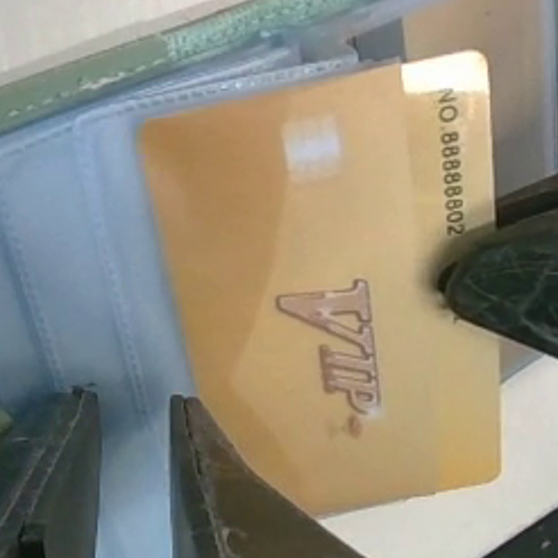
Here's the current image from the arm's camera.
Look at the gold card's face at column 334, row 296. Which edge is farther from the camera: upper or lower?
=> Lower
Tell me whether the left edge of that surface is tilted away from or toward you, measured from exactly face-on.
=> Toward
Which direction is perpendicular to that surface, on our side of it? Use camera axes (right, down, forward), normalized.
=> x=0.17, y=0.40, z=-0.90
